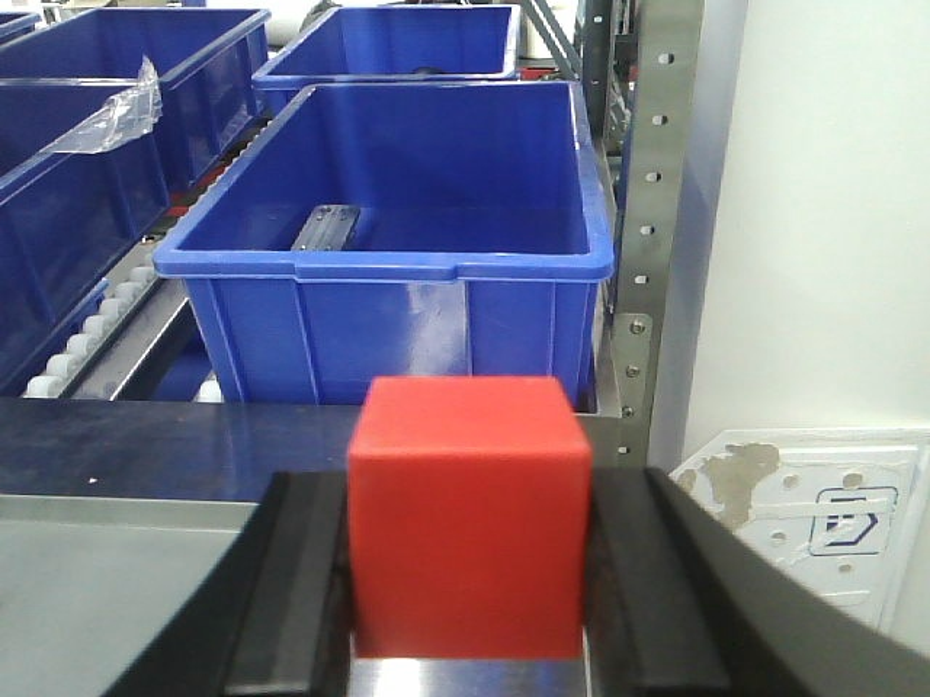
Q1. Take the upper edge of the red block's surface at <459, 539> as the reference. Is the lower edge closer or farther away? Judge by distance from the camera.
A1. farther away

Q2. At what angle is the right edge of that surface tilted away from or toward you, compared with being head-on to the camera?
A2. 8 degrees away

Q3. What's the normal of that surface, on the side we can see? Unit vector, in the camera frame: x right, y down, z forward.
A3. (0.11, 0.46, -0.88)

